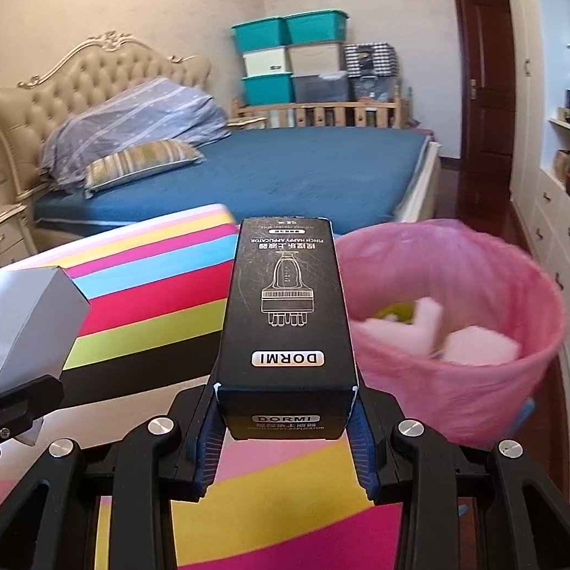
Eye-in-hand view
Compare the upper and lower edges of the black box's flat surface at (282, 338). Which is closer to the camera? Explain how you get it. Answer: Normal (right, down, forward): [0.02, -0.72, -0.69]
Result: The lower edge
